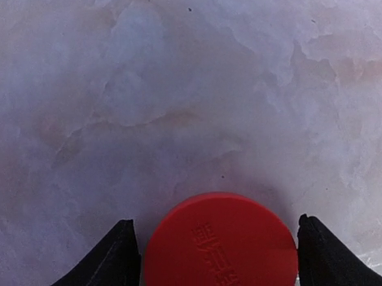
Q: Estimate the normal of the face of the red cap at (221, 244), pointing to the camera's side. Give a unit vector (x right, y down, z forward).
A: [-0.05, -0.14, -0.99]
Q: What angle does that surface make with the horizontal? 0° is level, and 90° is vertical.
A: 3 deg
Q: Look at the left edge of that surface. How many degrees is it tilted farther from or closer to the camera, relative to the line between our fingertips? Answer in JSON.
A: {"direction": "closer", "degrees": 2}
